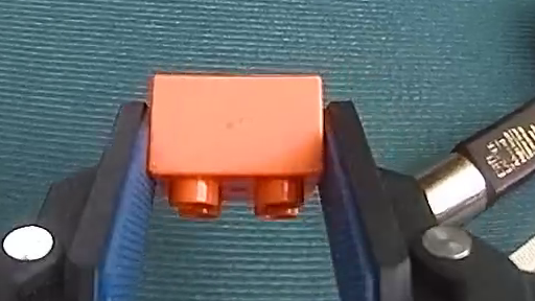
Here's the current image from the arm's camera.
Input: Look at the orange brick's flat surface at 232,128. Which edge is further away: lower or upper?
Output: The upper edge
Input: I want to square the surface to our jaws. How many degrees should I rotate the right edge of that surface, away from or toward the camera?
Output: Turn it away from the camera by 3°
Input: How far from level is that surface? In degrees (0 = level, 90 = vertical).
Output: 11°
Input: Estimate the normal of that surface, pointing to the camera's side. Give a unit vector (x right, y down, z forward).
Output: (0.01, -0.29, -0.96)
